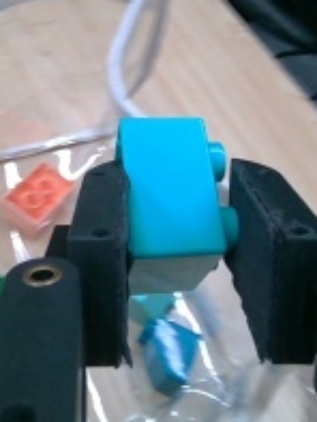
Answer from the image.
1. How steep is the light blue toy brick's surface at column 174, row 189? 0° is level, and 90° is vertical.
10 degrees
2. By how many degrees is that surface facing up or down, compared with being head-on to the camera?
28 degrees up
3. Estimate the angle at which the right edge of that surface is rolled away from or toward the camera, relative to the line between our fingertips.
3 degrees away from the camera
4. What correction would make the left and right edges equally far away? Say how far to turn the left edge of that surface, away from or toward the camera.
Turn it 8 degrees away from the camera
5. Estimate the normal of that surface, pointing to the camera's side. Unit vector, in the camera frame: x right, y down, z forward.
(0.09, -0.43, -0.90)
